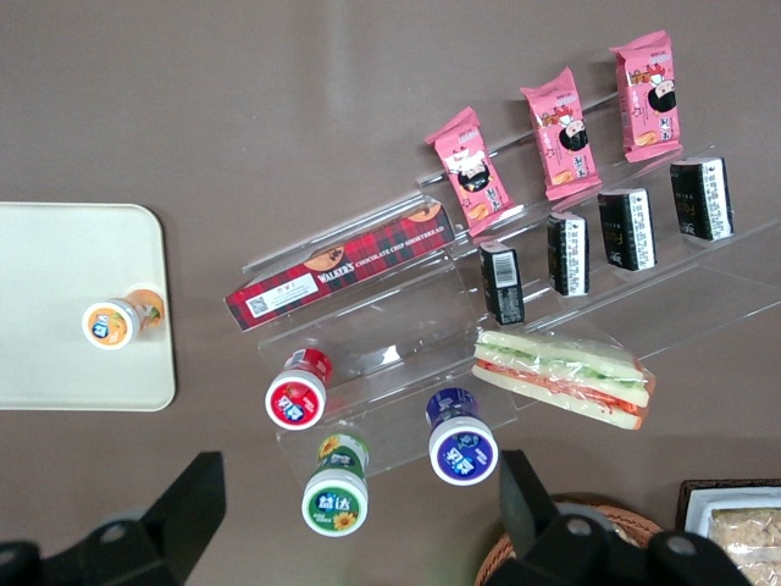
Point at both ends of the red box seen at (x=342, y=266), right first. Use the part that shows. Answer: (x=448, y=219) and (x=232, y=314)
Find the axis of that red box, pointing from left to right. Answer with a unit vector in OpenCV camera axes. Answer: [0.92, -0.39, -0.09]
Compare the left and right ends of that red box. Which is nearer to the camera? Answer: Right
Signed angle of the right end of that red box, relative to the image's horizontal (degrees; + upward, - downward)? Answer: 24
